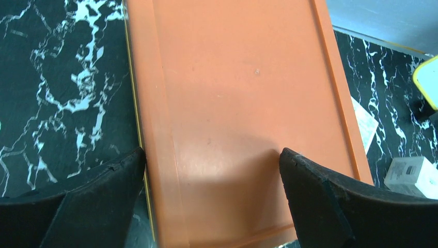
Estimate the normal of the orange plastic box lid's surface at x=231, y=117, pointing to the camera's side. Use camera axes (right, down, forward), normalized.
x=0.42, y=-0.19, z=-0.89

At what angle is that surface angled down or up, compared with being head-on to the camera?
14 degrees up

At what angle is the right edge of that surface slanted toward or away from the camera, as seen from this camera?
29 degrees away from the camera

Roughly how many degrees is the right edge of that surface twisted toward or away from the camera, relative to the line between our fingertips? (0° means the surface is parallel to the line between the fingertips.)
24 degrees away from the camera

